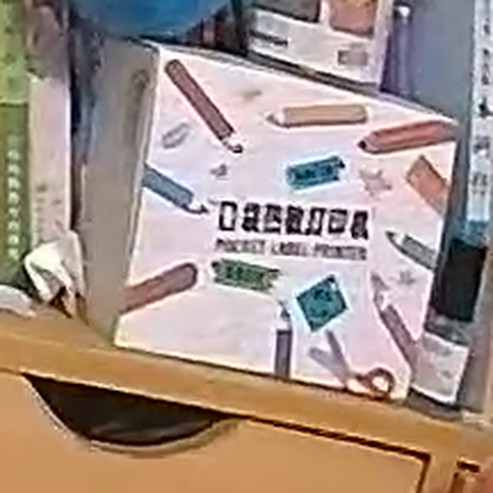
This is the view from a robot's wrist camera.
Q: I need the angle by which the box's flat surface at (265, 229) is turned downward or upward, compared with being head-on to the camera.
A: downward by 11 deg
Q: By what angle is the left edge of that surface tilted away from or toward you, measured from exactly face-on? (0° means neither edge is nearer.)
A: toward me by 23 deg
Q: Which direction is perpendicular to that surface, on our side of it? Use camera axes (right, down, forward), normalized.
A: [0.38, 0.19, -0.91]
